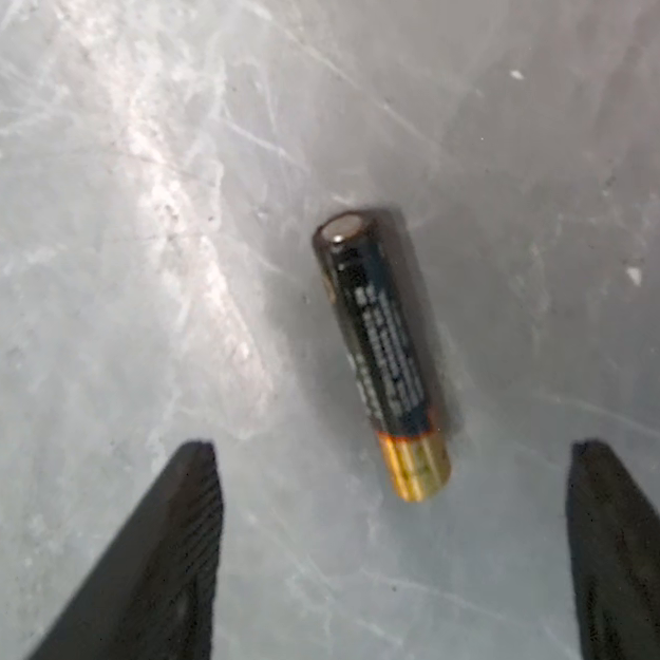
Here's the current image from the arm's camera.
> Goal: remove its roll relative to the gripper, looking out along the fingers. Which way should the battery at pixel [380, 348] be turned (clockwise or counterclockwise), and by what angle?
turn it 18 degrees clockwise
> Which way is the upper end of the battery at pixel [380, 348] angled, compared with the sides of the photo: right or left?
left
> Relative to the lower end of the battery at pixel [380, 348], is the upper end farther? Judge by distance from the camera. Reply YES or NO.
NO
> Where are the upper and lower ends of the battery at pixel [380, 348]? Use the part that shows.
[335, 215] and [430, 496]
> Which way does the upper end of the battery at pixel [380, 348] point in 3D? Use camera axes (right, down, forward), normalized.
[-0.34, -0.83, -0.45]
